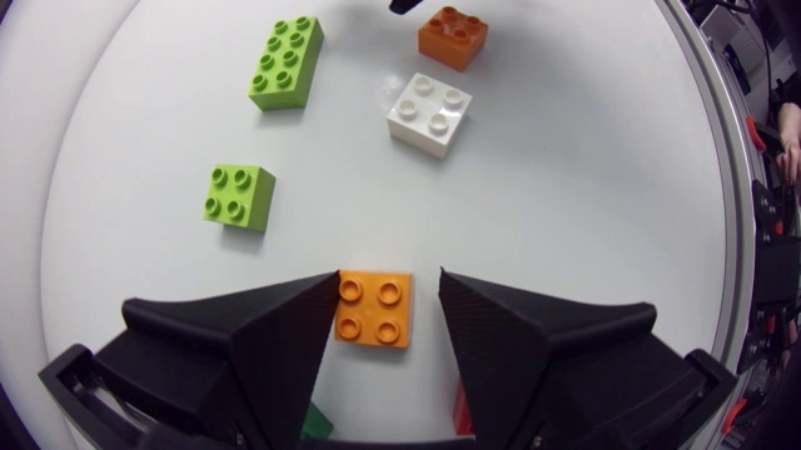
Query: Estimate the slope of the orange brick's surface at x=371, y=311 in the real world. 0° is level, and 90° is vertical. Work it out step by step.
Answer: Normal (right, down, forward): x=-0.02, y=-0.16, z=-0.99
Up: x=-0.06, y=-0.14, z=-0.99
Result: 2°
